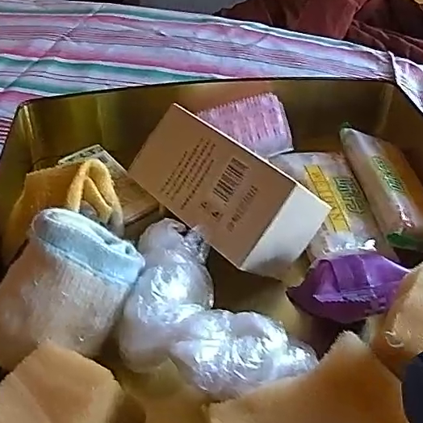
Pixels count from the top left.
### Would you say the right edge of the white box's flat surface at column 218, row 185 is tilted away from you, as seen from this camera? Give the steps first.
Normal (right, down, forward): x=-0.52, y=-0.22, z=-0.82
Result: nope

